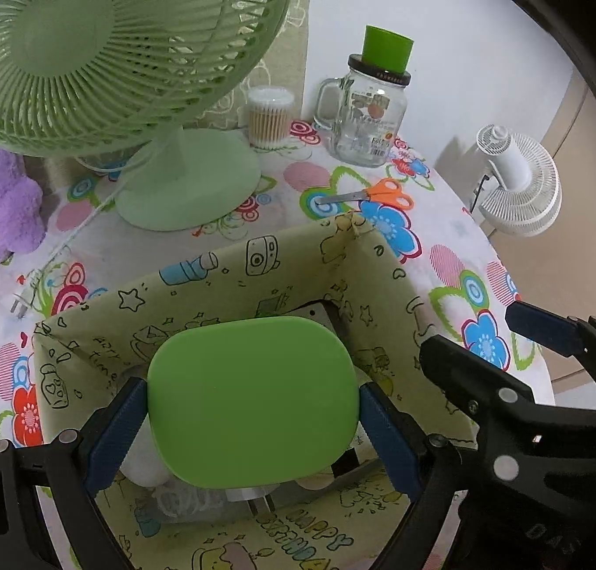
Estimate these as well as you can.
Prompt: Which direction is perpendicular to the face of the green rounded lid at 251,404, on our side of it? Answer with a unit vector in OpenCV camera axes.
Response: x=0.17, y=-0.33, z=-0.93

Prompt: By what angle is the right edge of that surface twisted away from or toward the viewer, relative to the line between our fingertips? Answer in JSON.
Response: {"direction": "toward", "degrees": 1}

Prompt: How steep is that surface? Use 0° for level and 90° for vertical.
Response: 8 degrees.

